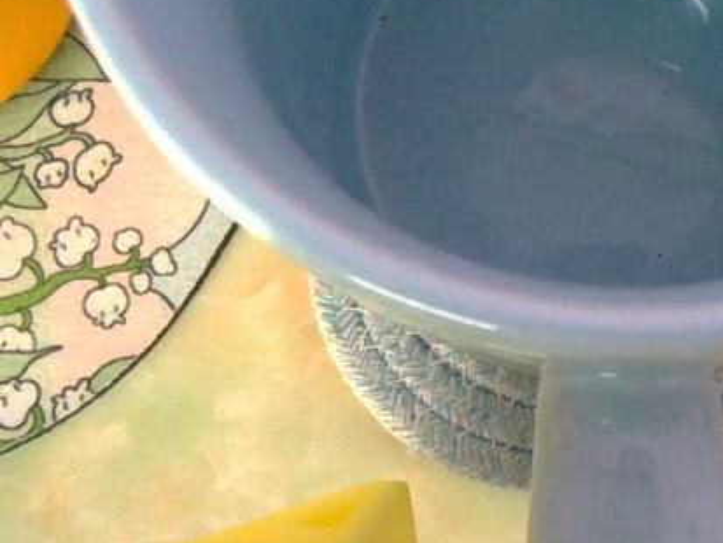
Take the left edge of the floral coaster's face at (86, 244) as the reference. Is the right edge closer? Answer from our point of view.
yes
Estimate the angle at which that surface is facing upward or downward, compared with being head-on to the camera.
8° upward
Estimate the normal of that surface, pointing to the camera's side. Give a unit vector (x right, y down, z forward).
x=-0.30, y=-0.08, z=-0.95
